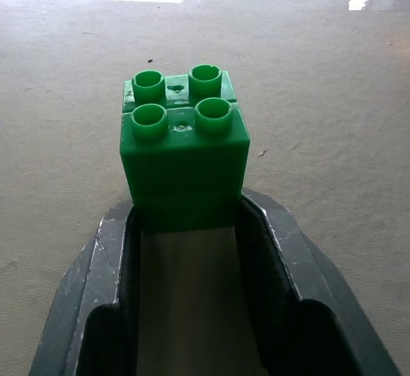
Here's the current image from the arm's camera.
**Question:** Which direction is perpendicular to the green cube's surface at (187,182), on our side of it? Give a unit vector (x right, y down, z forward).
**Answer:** [0.11, 0.67, -0.74]

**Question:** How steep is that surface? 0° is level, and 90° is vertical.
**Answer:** 83 degrees

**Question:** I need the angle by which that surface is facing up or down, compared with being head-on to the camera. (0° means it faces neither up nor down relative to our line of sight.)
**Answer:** 41 degrees down

